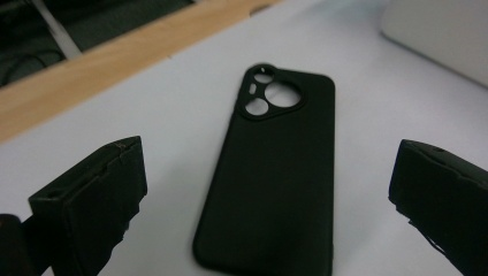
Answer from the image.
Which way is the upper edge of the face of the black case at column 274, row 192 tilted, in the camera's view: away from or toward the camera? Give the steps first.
Normal (right, down, forward): x=0.00, y=-0.55, z=-0.84
Result: Away.
